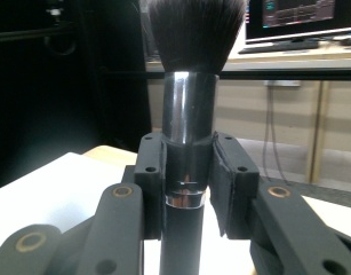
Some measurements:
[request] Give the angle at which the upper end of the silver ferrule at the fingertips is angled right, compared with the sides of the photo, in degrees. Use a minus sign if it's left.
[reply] 6
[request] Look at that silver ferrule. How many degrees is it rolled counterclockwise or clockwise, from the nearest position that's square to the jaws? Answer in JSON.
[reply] {"direction": "clockwise", "degrees": 5}
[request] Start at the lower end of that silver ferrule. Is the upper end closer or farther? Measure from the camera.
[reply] closer
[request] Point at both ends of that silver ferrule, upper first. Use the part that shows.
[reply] 194,72 and 179,207
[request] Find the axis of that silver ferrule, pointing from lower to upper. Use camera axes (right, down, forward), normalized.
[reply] x=0.10, y=-0.97, z=-0.21
